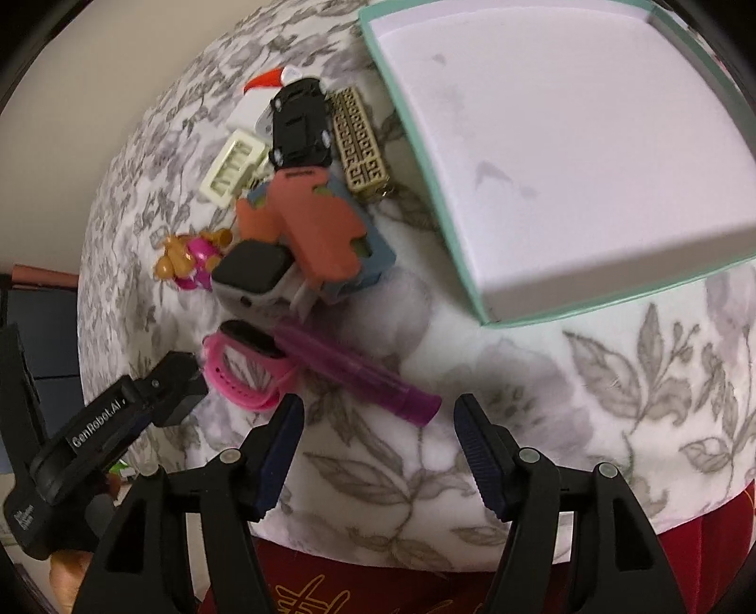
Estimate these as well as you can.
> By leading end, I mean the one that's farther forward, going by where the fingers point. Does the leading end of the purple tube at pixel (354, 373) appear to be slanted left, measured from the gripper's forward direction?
yep
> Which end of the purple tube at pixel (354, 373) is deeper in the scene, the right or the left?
the left end
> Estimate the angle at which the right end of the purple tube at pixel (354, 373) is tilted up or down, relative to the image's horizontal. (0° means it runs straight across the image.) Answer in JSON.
{"direction": "down", "degrees": 29}
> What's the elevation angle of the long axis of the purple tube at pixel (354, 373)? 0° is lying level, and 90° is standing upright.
11°
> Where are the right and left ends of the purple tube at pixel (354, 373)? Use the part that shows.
(434, 416) and (274, 326)
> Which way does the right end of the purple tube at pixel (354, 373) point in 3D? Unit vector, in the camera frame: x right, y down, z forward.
x=0.87, y=0.45, z=-0.18
